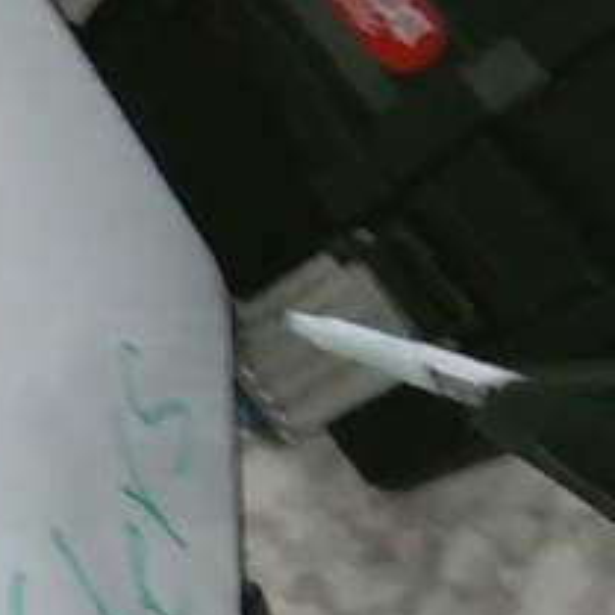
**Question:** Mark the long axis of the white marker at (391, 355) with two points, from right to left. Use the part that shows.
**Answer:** (509, 395) and (282, 318)

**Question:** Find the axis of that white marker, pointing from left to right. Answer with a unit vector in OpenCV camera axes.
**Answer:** (0.93, 0.37, -0.07)

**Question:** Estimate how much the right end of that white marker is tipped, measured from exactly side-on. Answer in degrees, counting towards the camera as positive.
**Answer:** 0

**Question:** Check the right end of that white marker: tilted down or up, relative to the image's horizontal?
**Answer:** Down

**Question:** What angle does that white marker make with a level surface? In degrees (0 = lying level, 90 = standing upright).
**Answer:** 30 degrees

